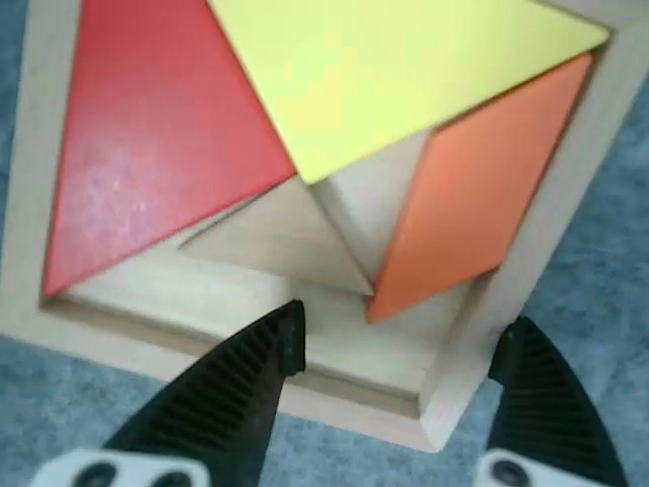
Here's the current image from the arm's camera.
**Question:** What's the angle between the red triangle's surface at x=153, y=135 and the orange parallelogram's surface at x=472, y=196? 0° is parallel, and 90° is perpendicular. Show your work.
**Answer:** Normal (right, down, forward): [-0.06, 0.32, -0.95]
Other normal: [-0.04, 0.33, -0.94]
Result: 1 deg

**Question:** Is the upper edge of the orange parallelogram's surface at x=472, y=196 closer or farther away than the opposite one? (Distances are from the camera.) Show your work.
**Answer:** Normal (right, down, forward): [-0.04, 0.33, -0.94]
Result: Closer

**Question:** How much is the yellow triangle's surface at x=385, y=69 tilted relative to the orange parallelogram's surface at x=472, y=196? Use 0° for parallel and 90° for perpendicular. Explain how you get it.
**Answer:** Normal (right, down, forward): [-0.01, 0.33, -0.94]
Other normal: [-0.04, 0.33, -0.94]
Result: 1 deg

